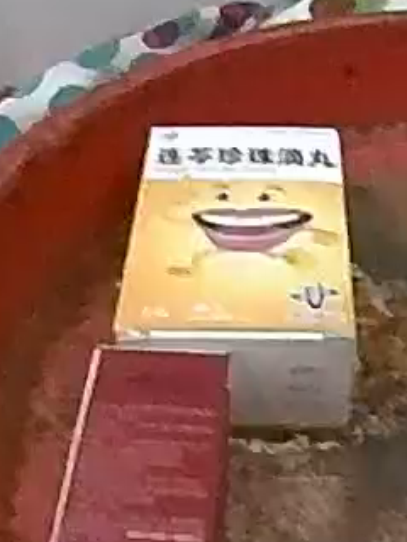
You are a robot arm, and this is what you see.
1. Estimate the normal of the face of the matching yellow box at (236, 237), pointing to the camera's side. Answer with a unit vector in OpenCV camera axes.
x=-0.02, y=-0.79, z=-0.62
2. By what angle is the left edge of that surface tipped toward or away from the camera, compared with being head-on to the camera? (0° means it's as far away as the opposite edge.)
0 degrees
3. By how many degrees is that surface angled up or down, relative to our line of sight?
up by 54 degrees
